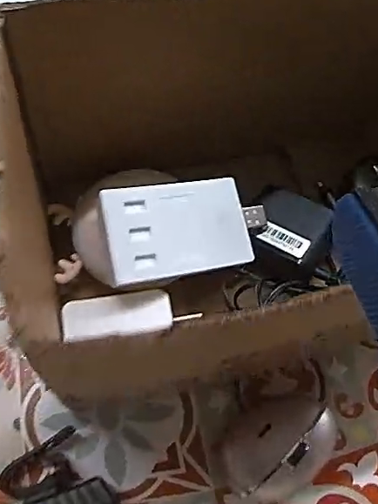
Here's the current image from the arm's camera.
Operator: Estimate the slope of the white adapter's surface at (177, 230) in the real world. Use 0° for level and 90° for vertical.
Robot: 20 deg.
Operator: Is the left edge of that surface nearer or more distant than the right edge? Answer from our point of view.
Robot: Nearer.
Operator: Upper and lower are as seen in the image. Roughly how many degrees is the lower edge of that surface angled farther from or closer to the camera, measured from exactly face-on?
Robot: 13 deg closer to the camera.
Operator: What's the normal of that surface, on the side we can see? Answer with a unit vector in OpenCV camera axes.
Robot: x=0.30, y=-0.17, z=-0.94
